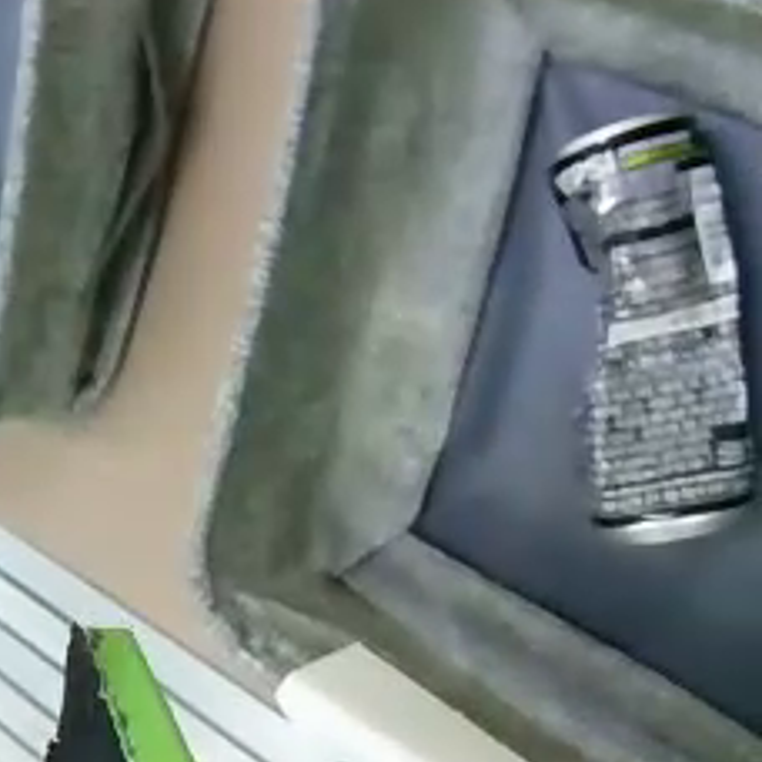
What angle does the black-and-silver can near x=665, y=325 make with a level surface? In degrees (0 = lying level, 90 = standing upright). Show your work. Ends: upper x=633, y=118; lower x=679, y=533
Axis, lower to upper (right, down, forward): (-0.12, -0.99, -0.06)
Up: (-0.39, 0.04, -0.92)
Result: 4 degrees
